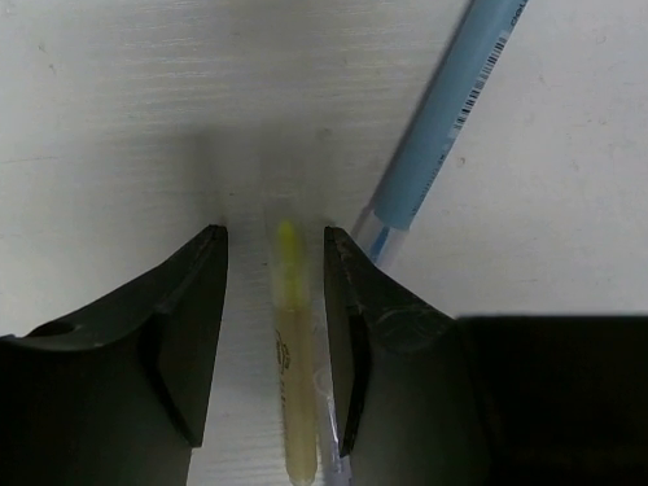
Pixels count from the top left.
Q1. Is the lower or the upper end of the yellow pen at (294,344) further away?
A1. lower

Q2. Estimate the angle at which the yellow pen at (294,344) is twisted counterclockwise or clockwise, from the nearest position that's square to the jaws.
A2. counterclockwise by 3 degrees

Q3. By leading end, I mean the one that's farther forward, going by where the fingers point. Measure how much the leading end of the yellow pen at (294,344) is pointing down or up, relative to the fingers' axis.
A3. up by 61 degrees

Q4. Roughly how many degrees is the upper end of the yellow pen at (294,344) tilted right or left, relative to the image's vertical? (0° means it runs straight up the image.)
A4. left by 3 degrees

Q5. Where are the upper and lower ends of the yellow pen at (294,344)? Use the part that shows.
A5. (287,220) and (303,485)

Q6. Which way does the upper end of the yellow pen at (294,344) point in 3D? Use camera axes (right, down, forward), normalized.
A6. [-0.02, -0.87, -0.49]

